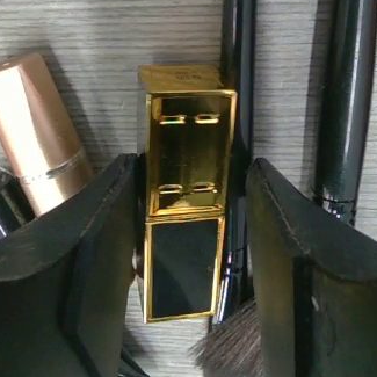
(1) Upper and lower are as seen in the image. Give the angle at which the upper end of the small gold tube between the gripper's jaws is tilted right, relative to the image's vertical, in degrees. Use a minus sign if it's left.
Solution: 3
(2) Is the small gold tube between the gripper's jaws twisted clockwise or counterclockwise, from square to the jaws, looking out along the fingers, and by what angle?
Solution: 4 degrees clockwise.
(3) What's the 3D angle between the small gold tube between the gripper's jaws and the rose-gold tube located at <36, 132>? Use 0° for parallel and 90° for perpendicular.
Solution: 21 degrees.
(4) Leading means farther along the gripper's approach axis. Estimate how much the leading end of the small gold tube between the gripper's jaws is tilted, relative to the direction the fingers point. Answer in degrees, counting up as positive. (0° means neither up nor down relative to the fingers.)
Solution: 55
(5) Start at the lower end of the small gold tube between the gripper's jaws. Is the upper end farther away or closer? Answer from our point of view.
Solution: Closer.
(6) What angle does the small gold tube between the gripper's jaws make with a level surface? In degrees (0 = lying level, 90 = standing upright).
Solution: 6 degrees.
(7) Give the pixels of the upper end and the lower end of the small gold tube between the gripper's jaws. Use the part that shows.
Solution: <191, 64> and <177, 322>
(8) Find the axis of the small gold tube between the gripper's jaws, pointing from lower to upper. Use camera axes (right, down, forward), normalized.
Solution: [0.05, -0.91, -0.41]
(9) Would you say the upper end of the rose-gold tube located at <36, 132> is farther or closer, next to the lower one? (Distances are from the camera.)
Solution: Closer.
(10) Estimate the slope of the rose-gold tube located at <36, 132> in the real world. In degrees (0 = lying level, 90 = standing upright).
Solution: 6 degrees.
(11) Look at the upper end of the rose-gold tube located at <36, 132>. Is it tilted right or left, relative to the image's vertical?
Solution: Left.
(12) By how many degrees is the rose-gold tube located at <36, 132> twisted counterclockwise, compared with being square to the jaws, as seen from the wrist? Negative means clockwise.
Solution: 22
